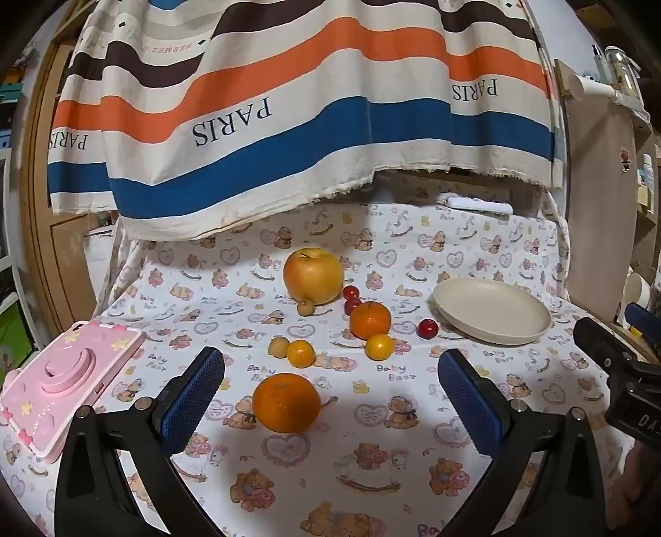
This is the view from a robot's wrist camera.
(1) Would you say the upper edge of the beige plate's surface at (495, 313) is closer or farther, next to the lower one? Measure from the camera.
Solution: Farther.
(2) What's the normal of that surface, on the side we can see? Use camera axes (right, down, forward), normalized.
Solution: [0.00, -0.93, -0.38]
